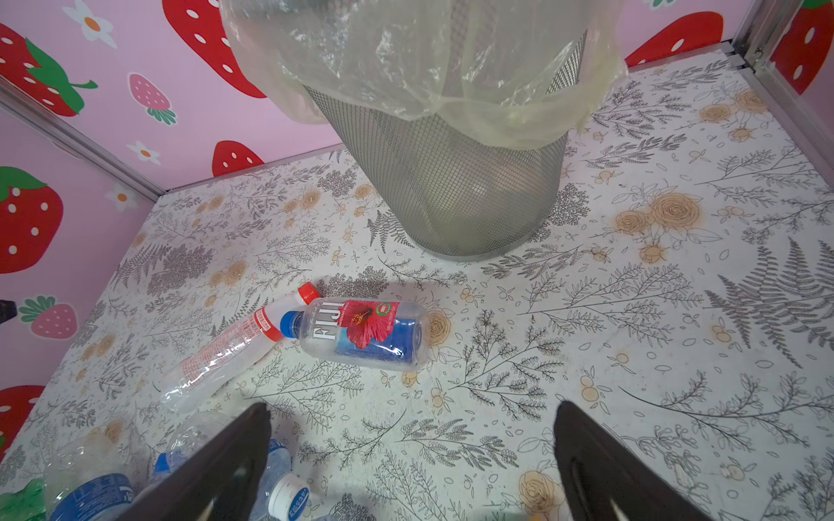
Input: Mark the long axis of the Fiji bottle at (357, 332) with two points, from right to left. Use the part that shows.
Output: (428, 343) and (280, 321)
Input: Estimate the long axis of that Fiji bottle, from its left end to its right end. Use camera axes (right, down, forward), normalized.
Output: (0.93, 0.03, -0.36)
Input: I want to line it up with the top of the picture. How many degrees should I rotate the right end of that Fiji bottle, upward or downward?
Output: Turn it up by 8 degrees
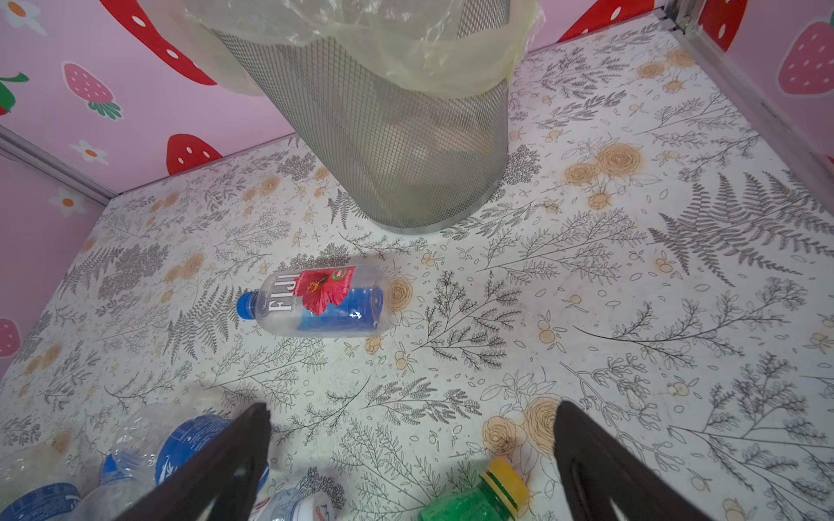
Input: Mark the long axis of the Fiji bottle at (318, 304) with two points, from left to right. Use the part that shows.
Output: (236, 308) and (389, 300)
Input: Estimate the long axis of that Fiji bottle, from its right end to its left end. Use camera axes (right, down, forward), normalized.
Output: (-0.97, 0.08, 0.24)
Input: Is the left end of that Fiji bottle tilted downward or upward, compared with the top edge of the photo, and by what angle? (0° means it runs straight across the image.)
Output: Down by 3 degrees
